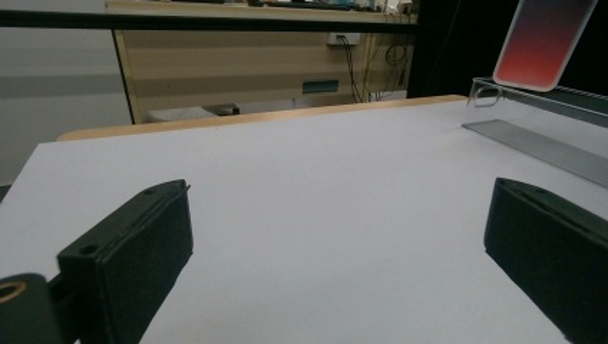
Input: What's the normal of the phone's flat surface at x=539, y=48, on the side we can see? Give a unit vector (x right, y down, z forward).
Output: (-0.64, 0.36, -0.68)
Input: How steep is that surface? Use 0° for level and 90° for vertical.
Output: 88 deg.
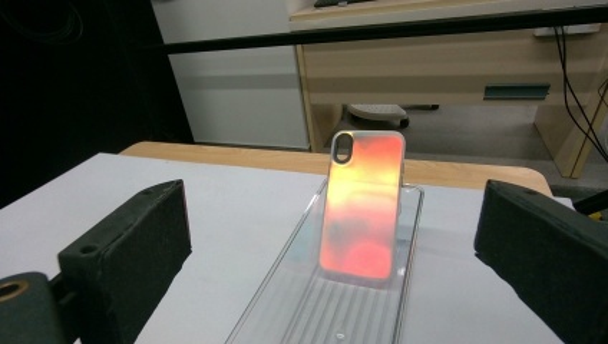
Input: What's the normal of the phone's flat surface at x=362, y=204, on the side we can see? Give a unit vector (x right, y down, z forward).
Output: (-0.33, -0.14, -0.93)
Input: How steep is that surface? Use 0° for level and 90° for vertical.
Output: 50 deg.
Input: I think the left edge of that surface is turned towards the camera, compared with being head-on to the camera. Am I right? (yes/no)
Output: No.
